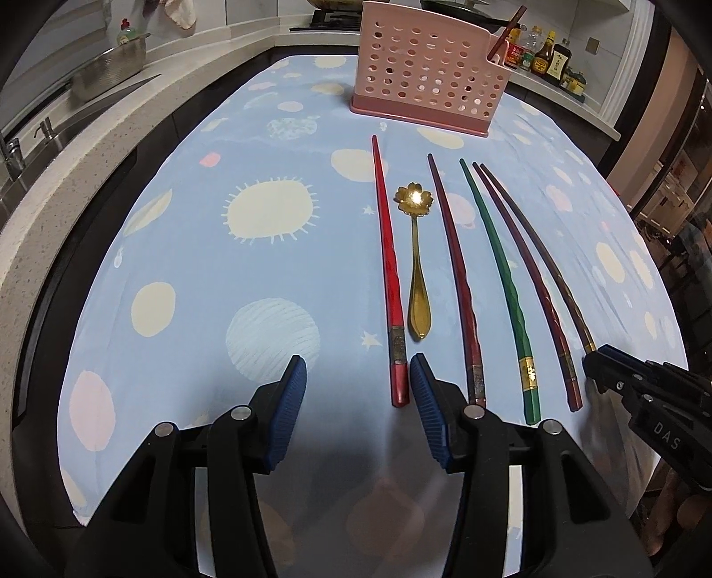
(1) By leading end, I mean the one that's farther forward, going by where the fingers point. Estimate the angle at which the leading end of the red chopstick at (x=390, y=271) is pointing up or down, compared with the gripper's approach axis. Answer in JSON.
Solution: {"direction": "up", "degrees": 43}
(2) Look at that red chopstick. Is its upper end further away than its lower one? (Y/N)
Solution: Y
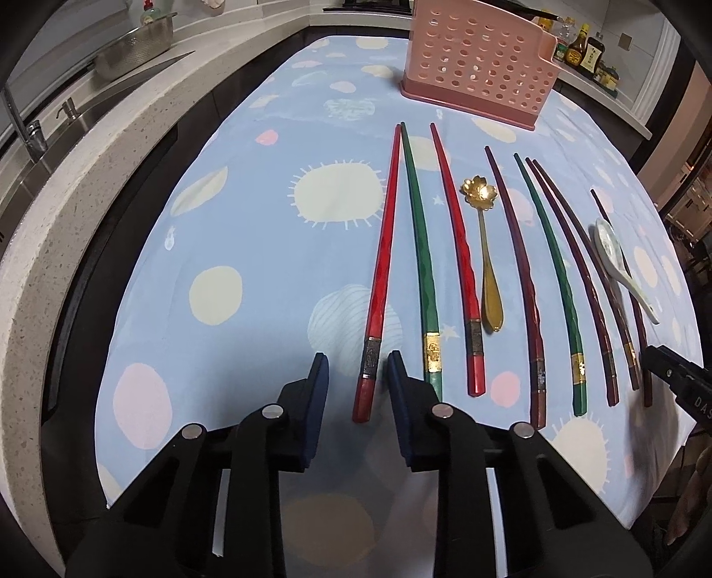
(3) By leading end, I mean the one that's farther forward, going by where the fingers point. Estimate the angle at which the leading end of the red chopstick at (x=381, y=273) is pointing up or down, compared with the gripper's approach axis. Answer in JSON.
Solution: {"direction": "up", "degrees": 48}
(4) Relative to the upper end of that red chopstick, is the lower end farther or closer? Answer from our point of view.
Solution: closer
